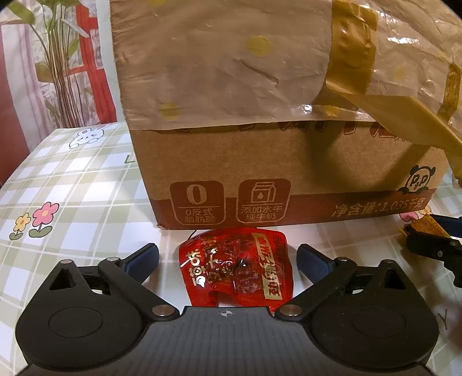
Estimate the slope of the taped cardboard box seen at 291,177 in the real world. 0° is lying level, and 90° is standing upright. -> 1 degree
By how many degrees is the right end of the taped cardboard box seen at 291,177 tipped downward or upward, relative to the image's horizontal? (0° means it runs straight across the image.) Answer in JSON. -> {"direction": "up", "degrees": 2}
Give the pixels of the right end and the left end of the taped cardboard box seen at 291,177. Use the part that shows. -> 448,176 and 130,185
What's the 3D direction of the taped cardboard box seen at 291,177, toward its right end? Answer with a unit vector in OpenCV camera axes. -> [1.00, -0.05, 0.04]
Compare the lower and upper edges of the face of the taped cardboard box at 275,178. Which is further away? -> the lower edge
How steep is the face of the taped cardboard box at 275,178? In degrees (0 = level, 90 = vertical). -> 89 degrees
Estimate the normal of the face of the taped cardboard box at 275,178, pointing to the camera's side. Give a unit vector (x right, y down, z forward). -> [0.06, 0.67, -0.74]
